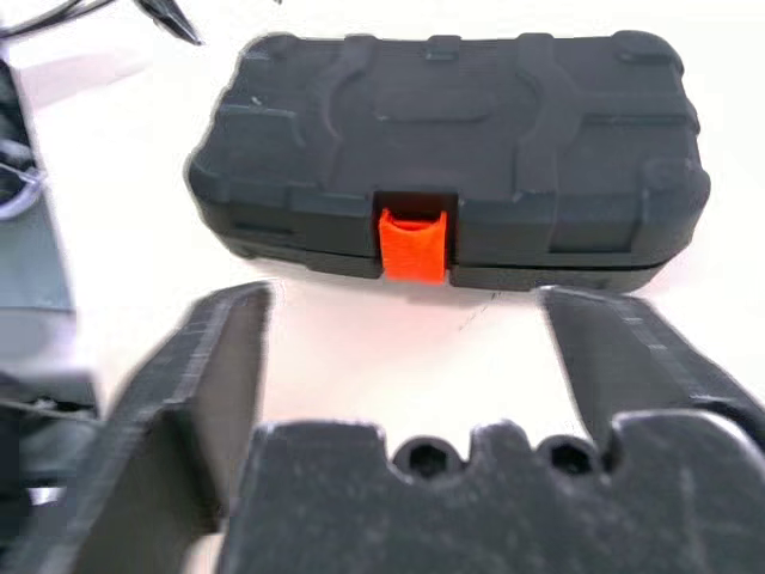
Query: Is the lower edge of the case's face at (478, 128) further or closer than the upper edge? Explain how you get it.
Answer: Normal (right, down, forward): [-0.11, -0.51, -0.86]
Result: closer
